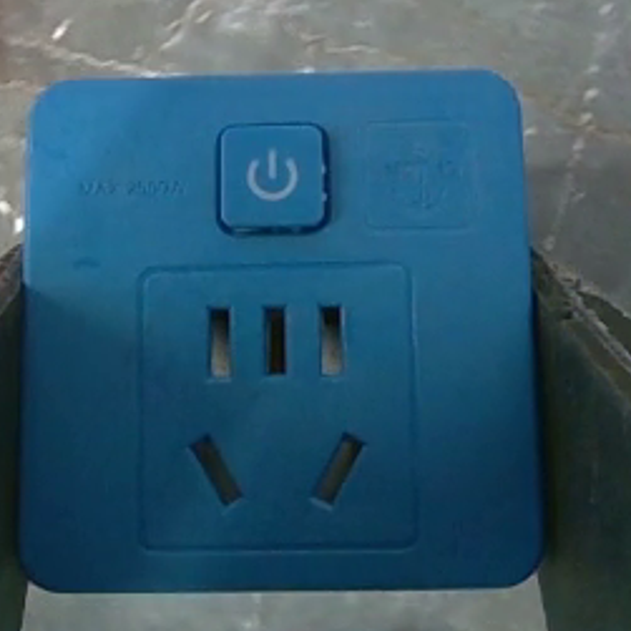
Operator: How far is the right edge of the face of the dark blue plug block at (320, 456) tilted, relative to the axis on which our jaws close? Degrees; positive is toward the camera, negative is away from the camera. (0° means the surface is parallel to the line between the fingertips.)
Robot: 3
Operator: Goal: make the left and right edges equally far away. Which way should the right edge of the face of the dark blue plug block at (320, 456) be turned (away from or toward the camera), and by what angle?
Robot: turn it away from the camera by 2°
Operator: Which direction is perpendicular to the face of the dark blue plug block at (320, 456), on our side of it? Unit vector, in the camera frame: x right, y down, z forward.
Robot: [-0.03, -0.02, -1.00]
